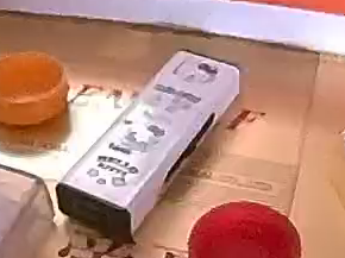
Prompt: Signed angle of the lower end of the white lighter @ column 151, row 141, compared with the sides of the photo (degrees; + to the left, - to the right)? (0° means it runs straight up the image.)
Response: 38

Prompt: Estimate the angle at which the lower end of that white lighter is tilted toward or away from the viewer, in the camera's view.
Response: 42 degrees toward.

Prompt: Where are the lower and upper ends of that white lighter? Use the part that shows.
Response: column 81, row 229 and column 220, row 53

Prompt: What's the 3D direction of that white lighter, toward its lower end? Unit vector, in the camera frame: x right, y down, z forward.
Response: x=-0.45, y=0.58, z=-0.67

